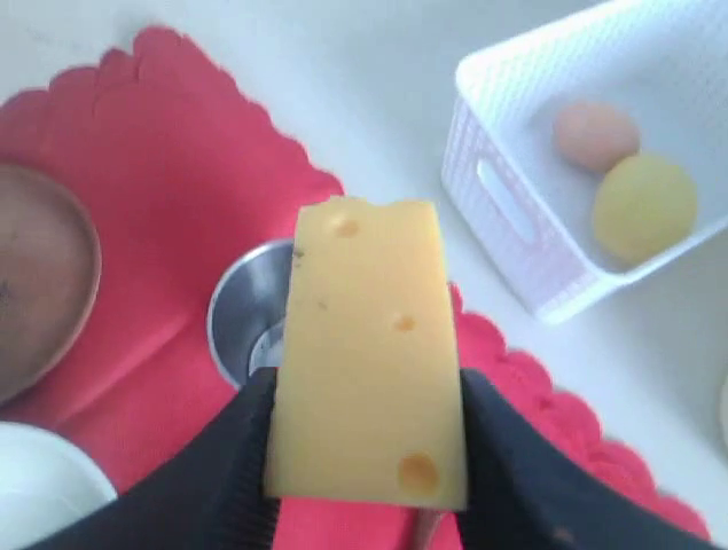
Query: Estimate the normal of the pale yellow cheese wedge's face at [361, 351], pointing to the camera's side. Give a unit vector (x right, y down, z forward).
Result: (-0.03, -0.60, -0.80)
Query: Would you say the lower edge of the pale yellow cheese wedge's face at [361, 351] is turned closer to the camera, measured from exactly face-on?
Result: Yes
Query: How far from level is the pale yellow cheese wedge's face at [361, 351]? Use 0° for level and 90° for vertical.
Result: 15 degrees
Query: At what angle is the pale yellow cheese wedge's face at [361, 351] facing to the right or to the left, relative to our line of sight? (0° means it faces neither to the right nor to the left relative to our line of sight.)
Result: Left by 2 degrees
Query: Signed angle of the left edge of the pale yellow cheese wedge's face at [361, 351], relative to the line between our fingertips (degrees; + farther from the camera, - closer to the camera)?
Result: 3
